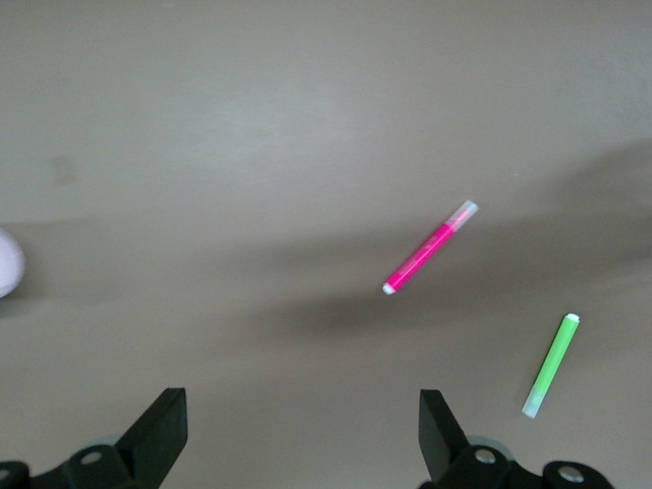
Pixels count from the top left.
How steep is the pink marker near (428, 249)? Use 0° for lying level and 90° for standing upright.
1 degree.
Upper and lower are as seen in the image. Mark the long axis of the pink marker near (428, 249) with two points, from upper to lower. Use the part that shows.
(473, 203) and (385, 293)
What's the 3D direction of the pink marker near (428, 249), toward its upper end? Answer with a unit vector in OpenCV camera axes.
x=0.69, y=-0.72, z=-0.05
